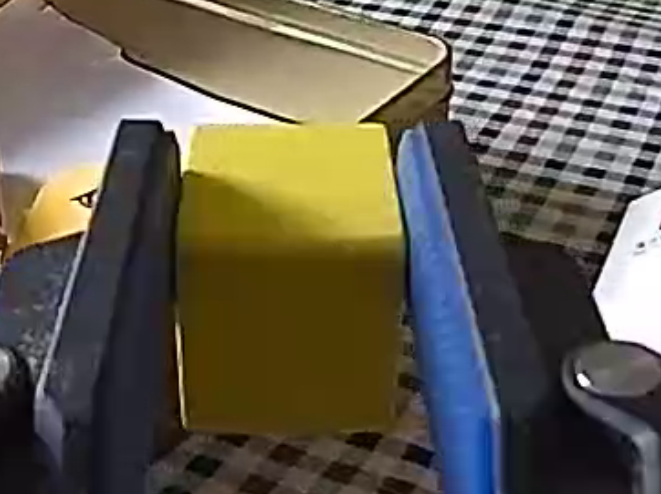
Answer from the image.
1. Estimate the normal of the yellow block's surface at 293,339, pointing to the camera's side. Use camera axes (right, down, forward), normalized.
(-0.02, 0.65, -0.76)
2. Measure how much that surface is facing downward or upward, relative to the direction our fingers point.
Down by 6 degrees
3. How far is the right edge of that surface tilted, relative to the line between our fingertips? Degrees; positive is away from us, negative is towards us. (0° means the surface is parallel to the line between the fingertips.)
-3
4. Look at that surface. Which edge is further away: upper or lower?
Lower
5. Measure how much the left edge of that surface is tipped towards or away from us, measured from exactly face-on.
Away by 4 degrees
